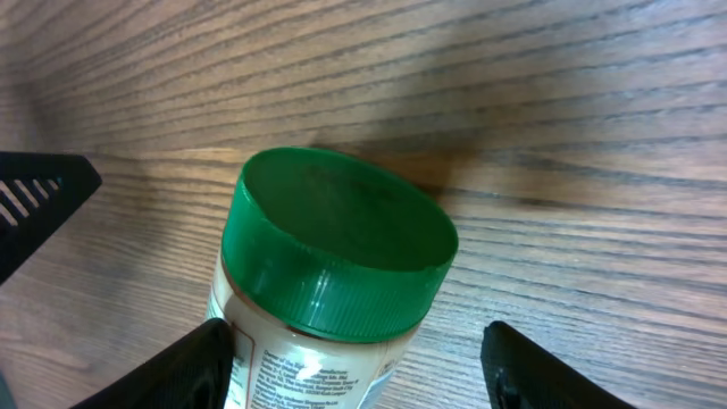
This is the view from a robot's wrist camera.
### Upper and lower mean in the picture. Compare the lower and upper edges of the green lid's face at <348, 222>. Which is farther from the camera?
upper

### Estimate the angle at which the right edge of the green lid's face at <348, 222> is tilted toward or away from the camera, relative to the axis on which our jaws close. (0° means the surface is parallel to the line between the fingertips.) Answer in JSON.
{"direction": "away", "degrees": 21}

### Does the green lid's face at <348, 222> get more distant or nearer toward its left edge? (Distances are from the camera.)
nearer

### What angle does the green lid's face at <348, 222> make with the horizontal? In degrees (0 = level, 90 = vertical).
89 deg

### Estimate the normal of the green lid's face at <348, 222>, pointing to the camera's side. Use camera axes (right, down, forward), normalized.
[0.37, -0.82, -0.44]

